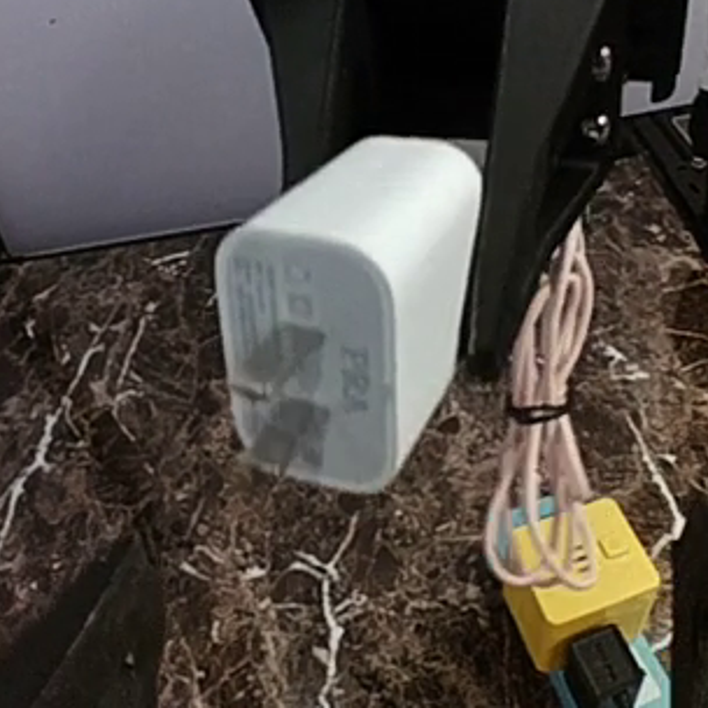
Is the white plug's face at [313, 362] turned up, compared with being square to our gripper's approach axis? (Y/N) Y
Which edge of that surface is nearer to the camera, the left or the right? Right
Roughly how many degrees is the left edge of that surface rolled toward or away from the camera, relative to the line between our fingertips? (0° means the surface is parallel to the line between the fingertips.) 20° away
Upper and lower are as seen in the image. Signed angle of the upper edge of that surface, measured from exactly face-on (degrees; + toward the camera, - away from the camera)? 29
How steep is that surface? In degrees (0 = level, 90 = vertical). 71°
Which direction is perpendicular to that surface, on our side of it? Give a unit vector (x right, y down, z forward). (-0.36, 0.44, -0.82)
